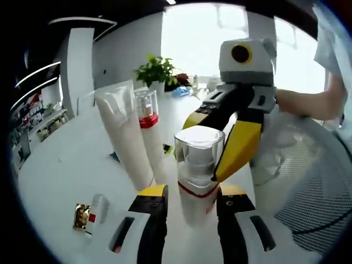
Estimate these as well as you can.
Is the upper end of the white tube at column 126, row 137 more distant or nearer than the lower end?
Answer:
nearer
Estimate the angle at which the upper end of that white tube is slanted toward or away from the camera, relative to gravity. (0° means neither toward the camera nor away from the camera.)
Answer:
5° away from the camera
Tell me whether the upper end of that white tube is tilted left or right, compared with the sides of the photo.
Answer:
left
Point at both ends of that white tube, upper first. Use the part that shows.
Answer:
column 114, row 83 and column 146, row 187
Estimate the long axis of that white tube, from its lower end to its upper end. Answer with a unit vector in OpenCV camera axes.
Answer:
x=-0.10, y=-0.90, z=-0.43
